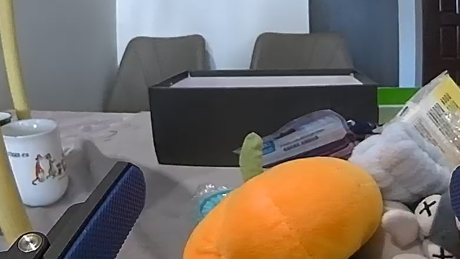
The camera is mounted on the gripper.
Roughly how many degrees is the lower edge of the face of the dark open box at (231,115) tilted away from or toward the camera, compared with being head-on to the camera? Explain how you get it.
Normal (right, down, forward): (-0.16, 0.28, -0.95)
Result: away by 14 degrees
